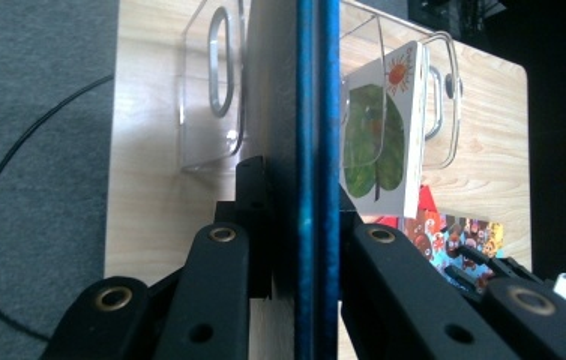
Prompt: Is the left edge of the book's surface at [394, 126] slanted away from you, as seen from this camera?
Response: yes

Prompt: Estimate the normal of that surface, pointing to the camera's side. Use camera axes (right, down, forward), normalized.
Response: x=-0.87, y=-0.06, z=-0.50

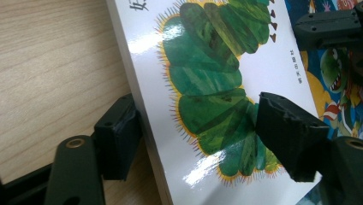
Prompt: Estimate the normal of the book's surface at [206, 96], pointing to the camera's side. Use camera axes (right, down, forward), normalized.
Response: x=0.44, y=-0.11, z=-0.89

